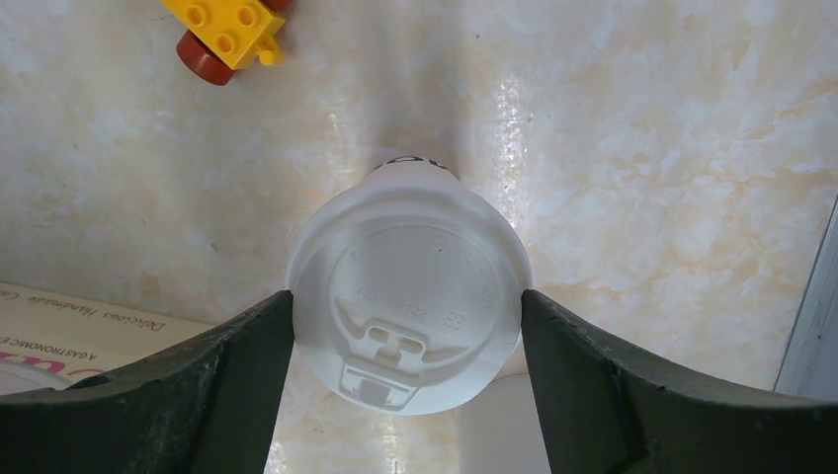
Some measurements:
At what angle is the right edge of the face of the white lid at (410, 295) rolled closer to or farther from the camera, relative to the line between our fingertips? 2 degrees closer
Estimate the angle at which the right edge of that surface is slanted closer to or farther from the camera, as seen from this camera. 2 degrees closer
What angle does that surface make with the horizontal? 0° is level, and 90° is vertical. 18 degrees
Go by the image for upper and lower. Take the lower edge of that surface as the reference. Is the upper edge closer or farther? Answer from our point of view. closer
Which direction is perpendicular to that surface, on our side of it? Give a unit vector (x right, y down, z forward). (-0.02, 0.09, -1.00)
